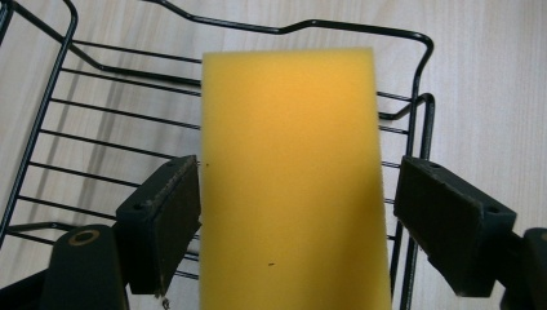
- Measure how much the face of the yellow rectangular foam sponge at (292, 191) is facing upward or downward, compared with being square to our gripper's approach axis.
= 25 deg upward
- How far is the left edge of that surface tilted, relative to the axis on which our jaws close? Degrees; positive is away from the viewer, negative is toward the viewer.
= 2
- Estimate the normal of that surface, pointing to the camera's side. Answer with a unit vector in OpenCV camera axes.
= [-0.03, -0.13, -0.99]
